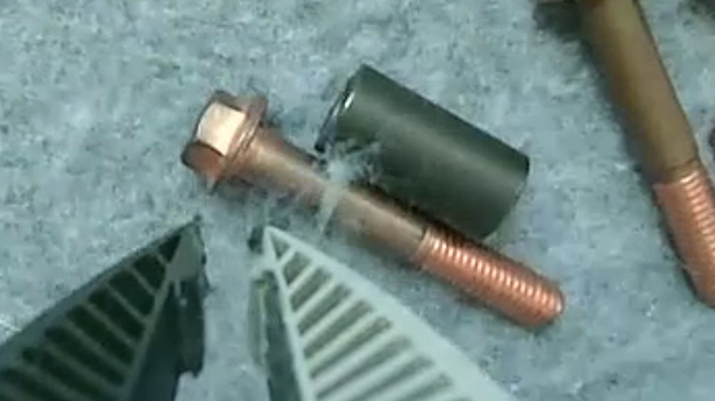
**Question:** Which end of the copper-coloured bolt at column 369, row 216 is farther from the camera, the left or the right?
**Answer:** Right

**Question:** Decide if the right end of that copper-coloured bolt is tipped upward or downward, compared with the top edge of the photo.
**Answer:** Down

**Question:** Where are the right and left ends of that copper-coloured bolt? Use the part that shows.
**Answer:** column 558, row 315 and column 195, row 125

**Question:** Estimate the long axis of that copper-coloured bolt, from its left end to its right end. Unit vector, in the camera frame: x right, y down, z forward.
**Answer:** x=0.86, y=0.45, z=0.23

